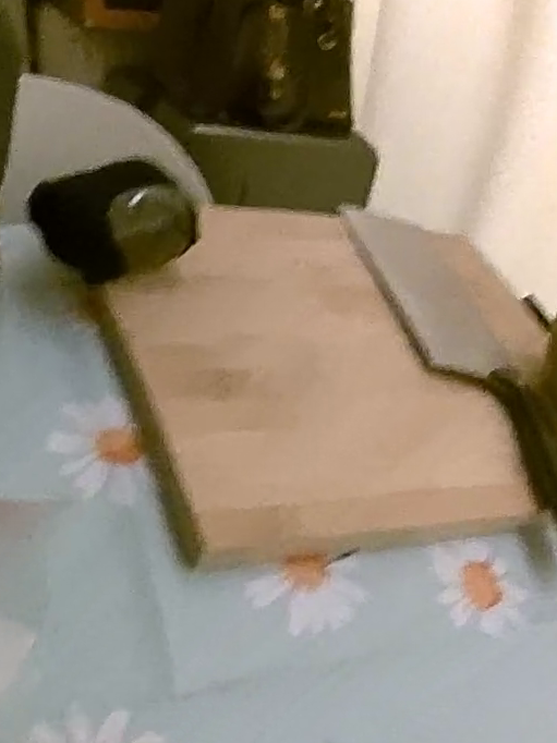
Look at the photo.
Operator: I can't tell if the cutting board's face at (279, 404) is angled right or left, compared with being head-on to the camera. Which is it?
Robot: Right.
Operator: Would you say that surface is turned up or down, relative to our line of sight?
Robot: Up.
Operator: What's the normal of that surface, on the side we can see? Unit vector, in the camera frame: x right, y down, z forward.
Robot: (0.31, -0.72, -0.62)
